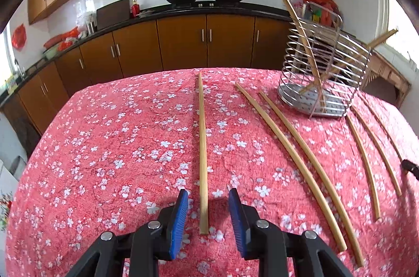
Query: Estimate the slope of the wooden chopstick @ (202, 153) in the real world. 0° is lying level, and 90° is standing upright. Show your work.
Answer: Ends: lower (205, 234); upper (201, 72)
Axis, upper to lower (right, down, forward): x=0.04, y=0.71, z=-0.70
Up: x=-0.01, y=-0.69, z=-0.72
Result: 1°
